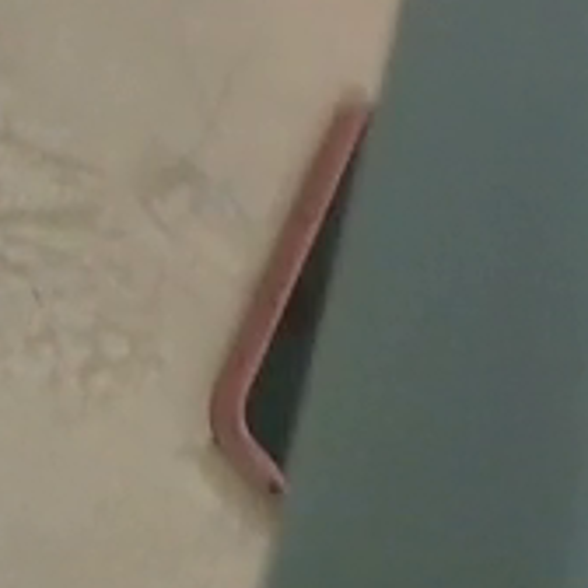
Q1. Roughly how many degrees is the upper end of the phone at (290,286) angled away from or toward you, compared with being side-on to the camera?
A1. away by 34 degrees

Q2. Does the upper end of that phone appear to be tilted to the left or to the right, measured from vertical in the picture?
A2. right

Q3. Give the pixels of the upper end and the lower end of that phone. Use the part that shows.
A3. (353,99) and (224,483)

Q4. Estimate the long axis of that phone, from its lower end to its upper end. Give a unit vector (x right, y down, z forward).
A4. [0.24, -0.80, 0.55]

